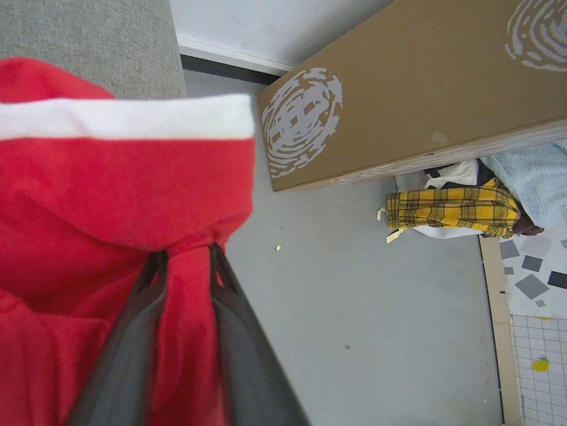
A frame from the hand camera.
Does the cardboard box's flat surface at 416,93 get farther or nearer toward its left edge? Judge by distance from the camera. farther
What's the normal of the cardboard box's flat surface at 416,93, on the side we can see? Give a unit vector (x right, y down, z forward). x=-0.71, y=0.15, z=-0.69
